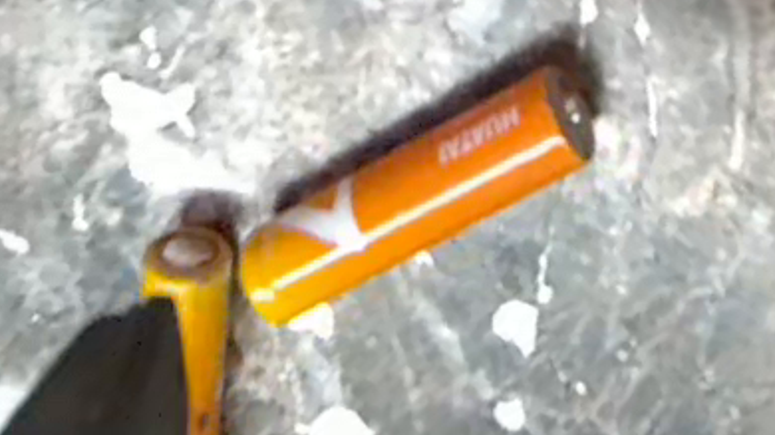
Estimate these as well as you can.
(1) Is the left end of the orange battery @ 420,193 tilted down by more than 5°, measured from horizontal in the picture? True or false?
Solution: true
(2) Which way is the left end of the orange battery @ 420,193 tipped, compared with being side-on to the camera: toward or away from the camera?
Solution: away
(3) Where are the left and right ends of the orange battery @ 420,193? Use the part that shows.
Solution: 243,290 and 587,102
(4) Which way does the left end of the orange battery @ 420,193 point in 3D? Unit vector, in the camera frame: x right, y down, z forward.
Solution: [-0.79, 0.36, 0.50]
